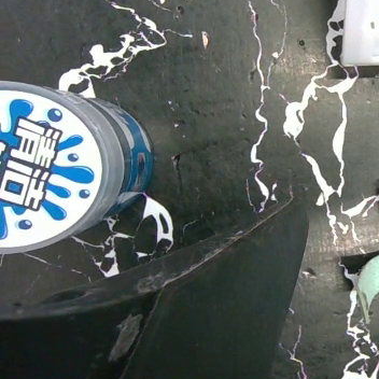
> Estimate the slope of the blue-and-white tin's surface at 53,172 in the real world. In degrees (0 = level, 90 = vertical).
3 degrees
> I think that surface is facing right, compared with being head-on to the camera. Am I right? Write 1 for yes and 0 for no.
0
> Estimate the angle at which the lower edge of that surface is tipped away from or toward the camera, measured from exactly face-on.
away from the camera by 1 degree
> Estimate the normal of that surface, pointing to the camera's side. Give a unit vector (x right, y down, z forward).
[-0.13, 0.05, -0.99]
